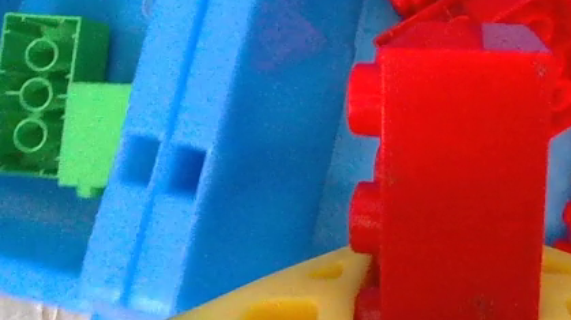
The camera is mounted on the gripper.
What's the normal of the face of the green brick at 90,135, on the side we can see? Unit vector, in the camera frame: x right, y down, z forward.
[-0.32, 0.07, -0.94]
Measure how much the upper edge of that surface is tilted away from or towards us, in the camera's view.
towards us by 1 degree
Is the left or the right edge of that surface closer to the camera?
the right edge
